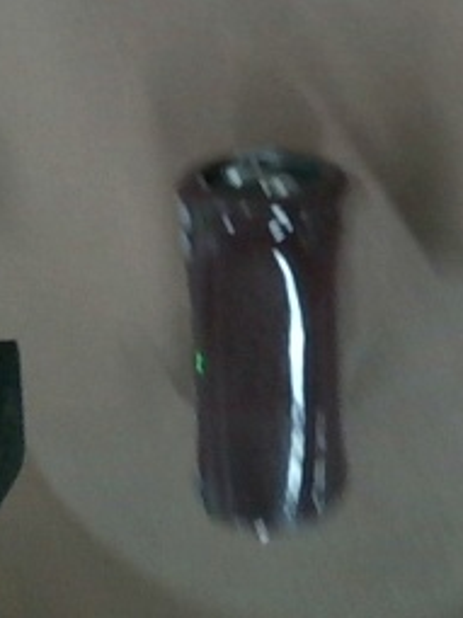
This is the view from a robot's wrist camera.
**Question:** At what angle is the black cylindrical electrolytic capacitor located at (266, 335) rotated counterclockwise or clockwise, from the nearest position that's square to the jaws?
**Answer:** 0 degrees

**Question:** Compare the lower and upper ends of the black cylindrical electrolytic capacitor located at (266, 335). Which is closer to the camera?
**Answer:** upper

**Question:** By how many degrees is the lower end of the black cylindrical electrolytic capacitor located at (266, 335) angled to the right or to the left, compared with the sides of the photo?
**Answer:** right by 2 degrees

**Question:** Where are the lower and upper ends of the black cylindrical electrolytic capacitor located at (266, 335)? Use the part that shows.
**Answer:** (273, 538) and (261, 152)

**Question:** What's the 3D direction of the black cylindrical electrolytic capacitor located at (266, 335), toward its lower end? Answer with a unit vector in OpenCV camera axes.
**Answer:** x=0.05, y=0.93, z=0.37

